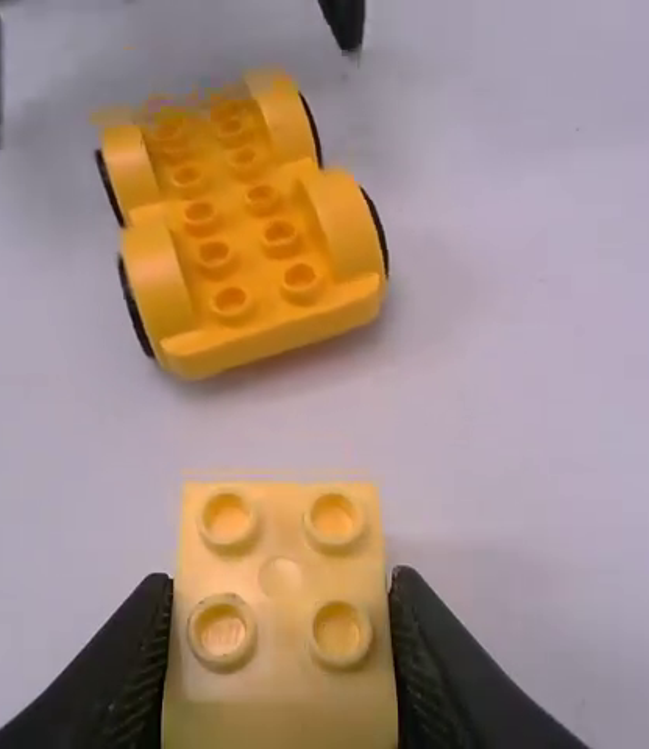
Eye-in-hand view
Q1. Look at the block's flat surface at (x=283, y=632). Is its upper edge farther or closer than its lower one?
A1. Farther.

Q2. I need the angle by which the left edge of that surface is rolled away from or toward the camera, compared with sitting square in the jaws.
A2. 1° away.

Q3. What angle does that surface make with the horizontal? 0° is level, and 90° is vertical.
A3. 6°.

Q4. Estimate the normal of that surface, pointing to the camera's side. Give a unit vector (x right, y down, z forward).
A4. [0.04, -0.55, -0.83]

